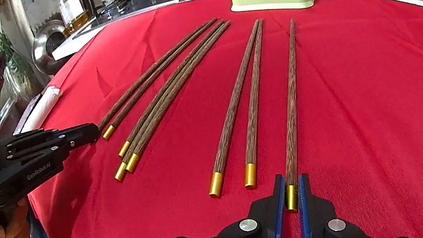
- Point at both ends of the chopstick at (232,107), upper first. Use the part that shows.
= (258,19) and (213,197)
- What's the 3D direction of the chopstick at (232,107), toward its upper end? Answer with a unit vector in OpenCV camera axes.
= x=0.23, y=-0.75, z=0.63
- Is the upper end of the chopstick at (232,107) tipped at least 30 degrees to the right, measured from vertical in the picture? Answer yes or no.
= No
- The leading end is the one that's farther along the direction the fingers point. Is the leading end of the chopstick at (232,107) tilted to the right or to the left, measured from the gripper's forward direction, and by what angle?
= 0 degrees
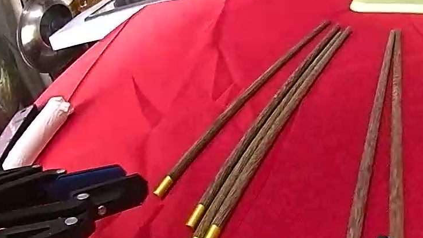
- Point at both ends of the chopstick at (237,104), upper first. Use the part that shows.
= (328,21) and (156,196)
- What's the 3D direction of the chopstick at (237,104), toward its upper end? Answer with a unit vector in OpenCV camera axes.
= x=0.64, y=-0.62, z=0.46
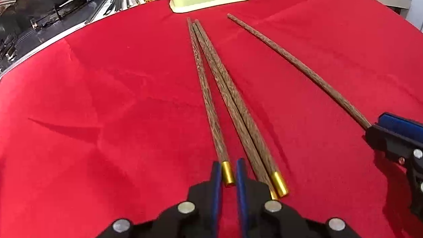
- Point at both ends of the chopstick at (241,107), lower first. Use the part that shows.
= (286,195) and (194,21)
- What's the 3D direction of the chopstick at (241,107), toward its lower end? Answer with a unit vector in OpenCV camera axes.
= x=0.28, y=0.73, z=-0.62
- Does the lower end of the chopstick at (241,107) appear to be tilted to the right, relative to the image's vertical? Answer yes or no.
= Yes
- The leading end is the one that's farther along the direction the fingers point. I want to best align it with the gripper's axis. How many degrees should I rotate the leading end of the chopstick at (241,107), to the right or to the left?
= Turn it 22 degrees right
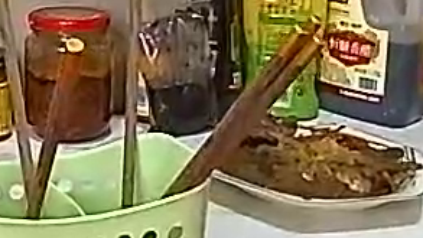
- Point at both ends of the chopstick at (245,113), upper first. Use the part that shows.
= (320,22) and (169,202)
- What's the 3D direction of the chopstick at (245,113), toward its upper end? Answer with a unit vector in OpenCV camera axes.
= x=0.59, y=-0.70, z=-0.40
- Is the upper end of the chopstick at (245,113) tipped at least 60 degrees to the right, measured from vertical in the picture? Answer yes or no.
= No
